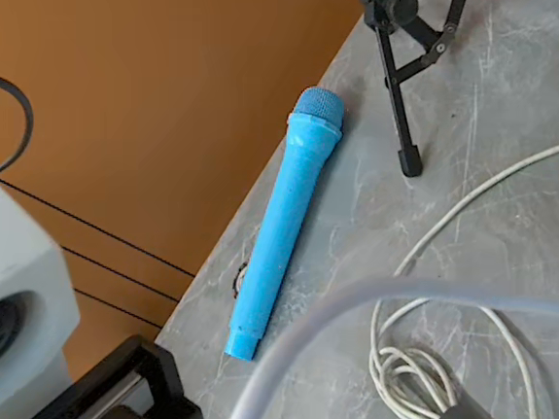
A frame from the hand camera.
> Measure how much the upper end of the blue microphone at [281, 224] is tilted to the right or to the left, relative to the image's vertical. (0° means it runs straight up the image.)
18° right
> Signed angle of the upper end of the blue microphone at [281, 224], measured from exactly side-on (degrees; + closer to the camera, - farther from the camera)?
-6
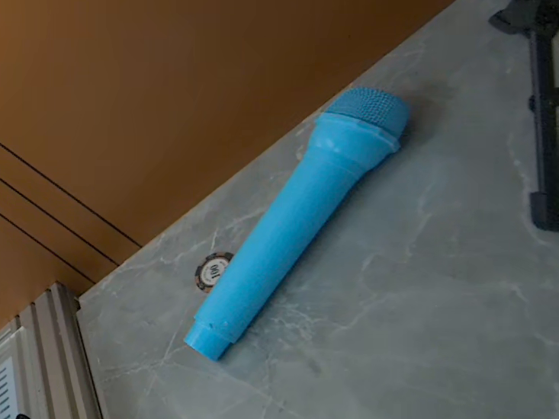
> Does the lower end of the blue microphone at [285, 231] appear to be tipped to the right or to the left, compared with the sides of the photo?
Left
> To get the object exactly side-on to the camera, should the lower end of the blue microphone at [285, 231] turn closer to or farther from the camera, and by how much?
Turn it 8° farther from the camera
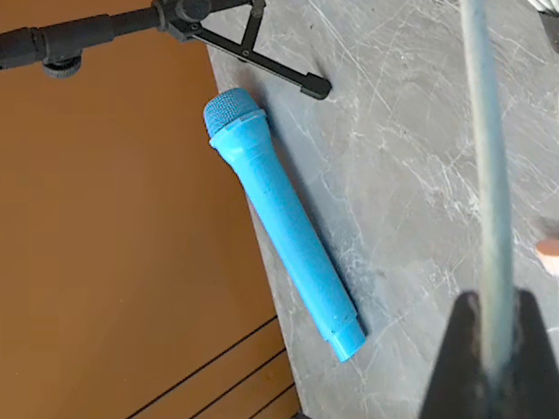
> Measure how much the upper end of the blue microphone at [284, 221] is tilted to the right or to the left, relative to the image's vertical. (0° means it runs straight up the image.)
27° left
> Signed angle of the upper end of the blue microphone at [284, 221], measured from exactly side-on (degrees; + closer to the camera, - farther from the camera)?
-3
